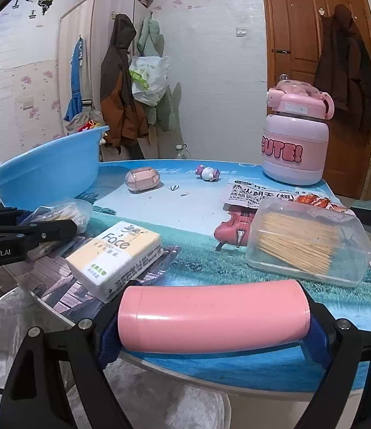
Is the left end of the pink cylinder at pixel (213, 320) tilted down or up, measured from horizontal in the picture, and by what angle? down by 4°
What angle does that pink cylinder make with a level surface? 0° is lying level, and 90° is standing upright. 1°
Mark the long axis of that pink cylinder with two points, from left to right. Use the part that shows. (117, 319) and (309, 307)
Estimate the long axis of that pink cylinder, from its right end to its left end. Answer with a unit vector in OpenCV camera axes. x=-1.00, y=0.03, z=0.05
